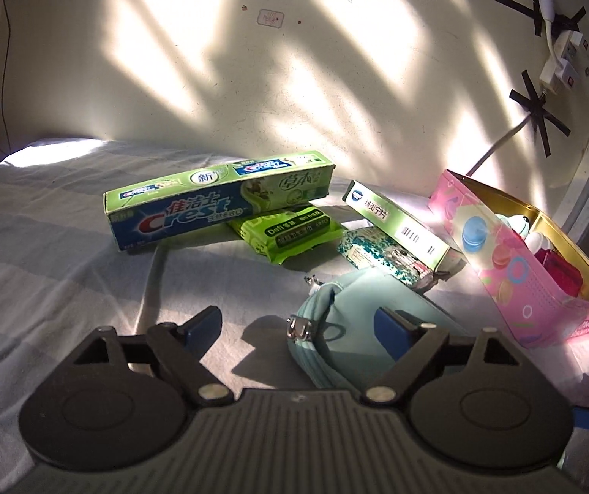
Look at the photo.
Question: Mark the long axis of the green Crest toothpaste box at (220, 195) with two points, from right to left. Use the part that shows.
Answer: (336, 171) and (107, 226)

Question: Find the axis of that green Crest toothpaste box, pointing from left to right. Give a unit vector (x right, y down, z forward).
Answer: x=0.85, y=-0.28, z=0.45

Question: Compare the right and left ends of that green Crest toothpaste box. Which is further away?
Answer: Right.

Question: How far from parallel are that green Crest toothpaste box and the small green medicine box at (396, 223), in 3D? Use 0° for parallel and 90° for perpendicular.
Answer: 88 degrees.

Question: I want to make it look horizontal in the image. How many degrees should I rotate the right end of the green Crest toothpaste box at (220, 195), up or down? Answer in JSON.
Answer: {"turn": "down", "degrees": 13}

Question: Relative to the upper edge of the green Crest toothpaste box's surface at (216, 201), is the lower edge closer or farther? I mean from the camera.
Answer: Farther.

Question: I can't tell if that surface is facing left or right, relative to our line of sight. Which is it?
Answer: Right.

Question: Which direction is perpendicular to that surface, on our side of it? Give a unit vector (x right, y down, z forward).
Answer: x=0.52, y=0.63, z=-0.58

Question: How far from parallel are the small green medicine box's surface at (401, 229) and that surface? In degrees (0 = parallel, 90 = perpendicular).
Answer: 90 degrees.

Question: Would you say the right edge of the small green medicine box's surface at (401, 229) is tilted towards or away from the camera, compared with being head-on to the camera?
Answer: Towards.

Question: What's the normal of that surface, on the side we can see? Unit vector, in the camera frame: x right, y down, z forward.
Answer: x=-0.68, y=-0.10, z=-0.73

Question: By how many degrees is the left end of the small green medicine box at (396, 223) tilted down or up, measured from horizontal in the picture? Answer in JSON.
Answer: {"direction": "up", "degrees": 38}

